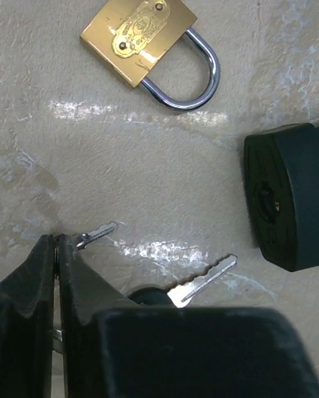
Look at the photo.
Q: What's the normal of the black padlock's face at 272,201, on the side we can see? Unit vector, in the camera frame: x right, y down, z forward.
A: [-0.92, 0.24, -0.30]
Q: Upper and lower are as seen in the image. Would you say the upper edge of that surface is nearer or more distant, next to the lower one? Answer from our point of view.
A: Nearer.
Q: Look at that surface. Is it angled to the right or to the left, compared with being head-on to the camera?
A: Left.
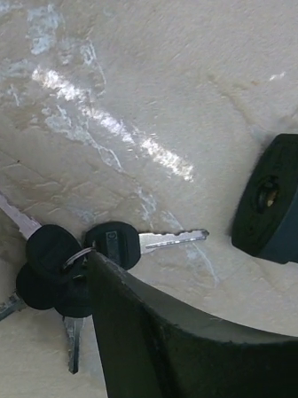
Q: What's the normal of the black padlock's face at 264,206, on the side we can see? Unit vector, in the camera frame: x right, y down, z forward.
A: [-0.87, -0.25, -0.42]
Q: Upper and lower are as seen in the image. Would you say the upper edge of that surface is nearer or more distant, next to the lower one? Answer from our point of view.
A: More distant.
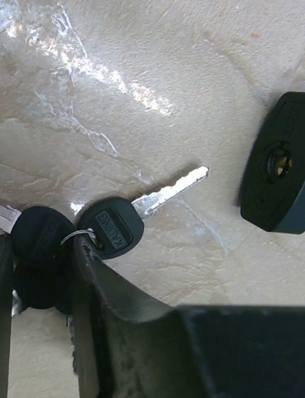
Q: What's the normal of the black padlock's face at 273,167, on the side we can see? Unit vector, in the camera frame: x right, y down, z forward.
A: [-0.87, -0.08, -0.49]
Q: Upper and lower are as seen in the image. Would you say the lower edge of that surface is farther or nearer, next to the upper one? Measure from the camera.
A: Nearer.
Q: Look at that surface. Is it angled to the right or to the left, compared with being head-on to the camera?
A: Left.
